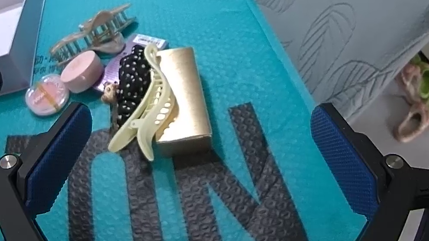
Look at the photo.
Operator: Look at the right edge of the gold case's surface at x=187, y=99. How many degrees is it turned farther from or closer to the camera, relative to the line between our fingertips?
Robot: Closer to the camera by 2°
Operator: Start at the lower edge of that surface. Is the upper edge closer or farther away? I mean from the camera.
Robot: Farther away
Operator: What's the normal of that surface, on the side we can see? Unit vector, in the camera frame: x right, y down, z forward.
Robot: x=0.00, y=-0.48, z=-0.88
